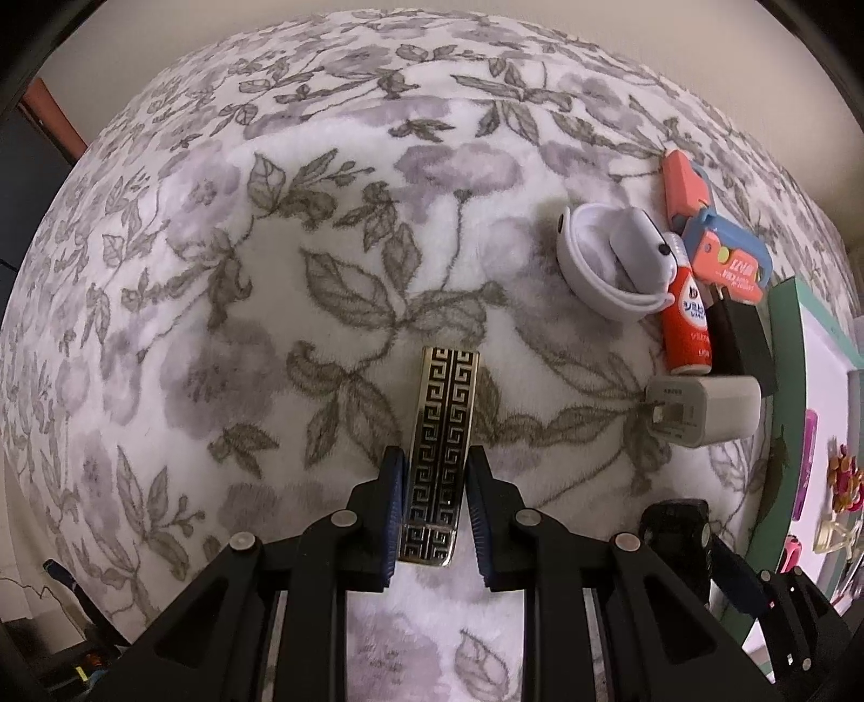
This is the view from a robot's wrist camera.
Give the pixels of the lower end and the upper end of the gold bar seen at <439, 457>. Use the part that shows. <424, 564> and <453, 349>
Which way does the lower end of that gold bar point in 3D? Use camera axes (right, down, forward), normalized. (-0.13, 0.97, -0.20)
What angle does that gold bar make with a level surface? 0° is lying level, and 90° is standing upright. 3 degrees.
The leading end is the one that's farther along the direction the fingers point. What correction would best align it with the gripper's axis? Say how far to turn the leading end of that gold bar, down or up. Turn it down by 67 degrees.
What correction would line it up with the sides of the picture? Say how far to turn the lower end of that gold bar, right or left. Turn it right by 8 degrees.
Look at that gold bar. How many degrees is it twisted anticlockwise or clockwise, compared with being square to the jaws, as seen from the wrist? Clockwise by 8 degrees.
